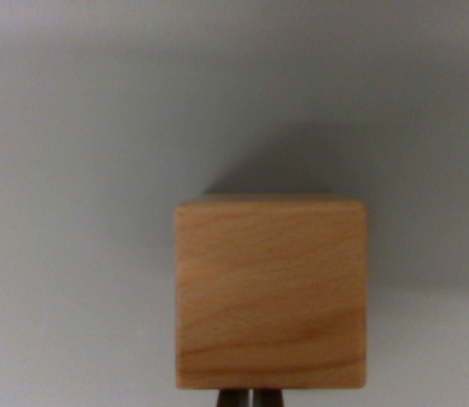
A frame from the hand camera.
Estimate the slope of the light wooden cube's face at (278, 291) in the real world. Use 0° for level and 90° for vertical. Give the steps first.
Normal (right, down, forward): x=-0.06, y=0.05, z=-1.00
Up: x=-0.06, y=0.09, z=-0.99
Result: 2 degrees.
